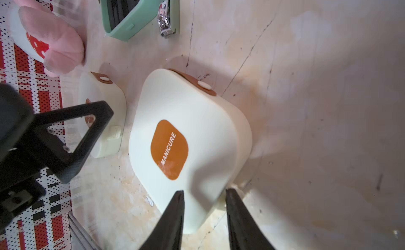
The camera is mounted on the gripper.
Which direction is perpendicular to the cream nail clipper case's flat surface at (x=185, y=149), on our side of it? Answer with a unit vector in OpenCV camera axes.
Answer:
(-0.55, 0.09, -0.83)
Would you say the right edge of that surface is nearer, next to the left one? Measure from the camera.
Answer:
yep
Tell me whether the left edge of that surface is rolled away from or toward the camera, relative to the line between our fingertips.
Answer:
away
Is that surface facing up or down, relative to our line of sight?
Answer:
down
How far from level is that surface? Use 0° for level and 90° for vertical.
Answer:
2°
